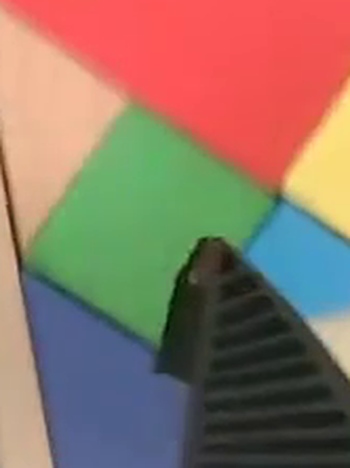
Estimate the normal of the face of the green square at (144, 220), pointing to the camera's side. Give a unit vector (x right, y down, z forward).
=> [0.33, 0.28, -0.90]
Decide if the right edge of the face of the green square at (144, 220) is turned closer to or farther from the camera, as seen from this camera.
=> farther
